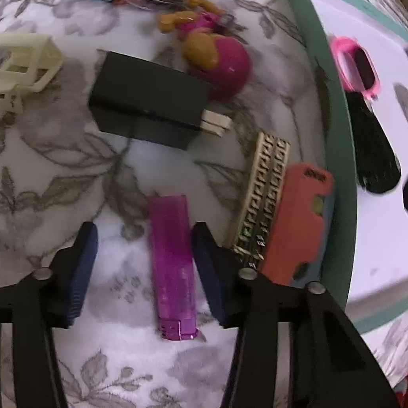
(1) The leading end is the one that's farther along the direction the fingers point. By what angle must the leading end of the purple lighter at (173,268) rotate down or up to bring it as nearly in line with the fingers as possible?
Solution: Turn it 65 degrees down
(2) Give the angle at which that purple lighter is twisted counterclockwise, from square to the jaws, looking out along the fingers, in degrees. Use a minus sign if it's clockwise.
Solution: 6
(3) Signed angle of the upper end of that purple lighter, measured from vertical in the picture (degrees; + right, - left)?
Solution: -4
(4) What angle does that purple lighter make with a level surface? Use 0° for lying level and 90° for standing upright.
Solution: 2 degrees
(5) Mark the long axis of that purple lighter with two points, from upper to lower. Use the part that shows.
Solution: (167,195) and (178,340)
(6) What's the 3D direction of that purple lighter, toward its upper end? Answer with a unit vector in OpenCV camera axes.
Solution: [-0.10, -0.99, -0.01]
